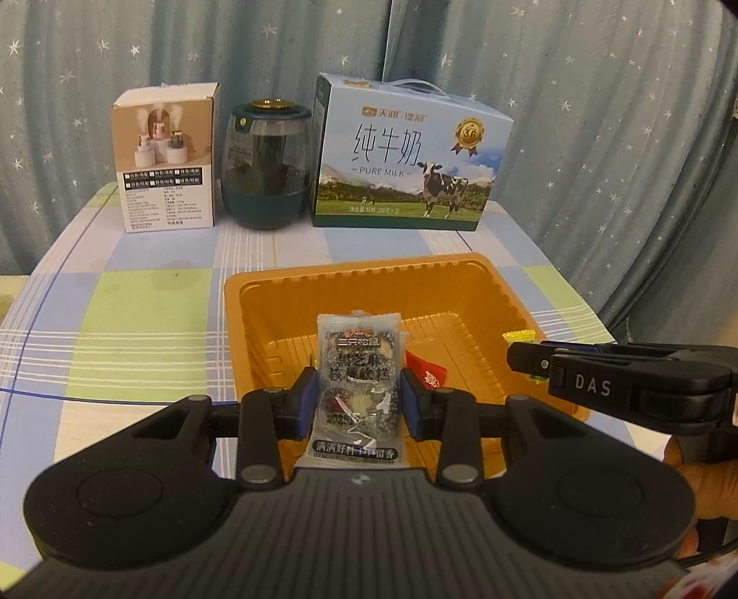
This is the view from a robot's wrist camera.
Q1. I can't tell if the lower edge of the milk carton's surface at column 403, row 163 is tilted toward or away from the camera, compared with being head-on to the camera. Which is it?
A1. away from the camera

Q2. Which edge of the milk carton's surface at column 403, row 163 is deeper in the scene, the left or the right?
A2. the right edge

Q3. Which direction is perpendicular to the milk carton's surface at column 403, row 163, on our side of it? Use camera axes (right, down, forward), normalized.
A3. (0.25, 0.67, -0.70)

